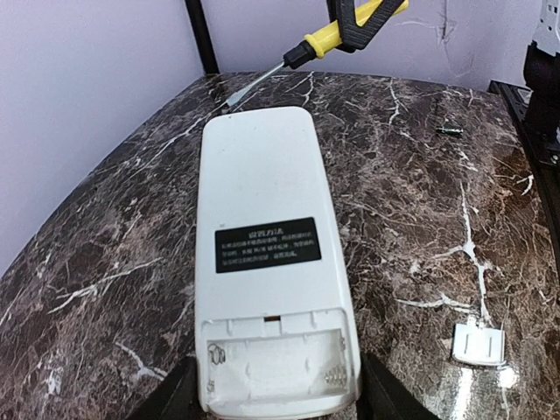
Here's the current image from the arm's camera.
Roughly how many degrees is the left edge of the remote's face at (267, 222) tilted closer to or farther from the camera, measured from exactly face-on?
8 degrees farther from the camera.

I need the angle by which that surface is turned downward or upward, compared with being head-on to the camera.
28 degrees upward.

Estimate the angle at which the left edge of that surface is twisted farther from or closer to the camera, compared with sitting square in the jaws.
5 degrees farther from the camera.

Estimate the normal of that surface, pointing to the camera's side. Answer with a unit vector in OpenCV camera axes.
(-0.09, -0.50, -0.86)

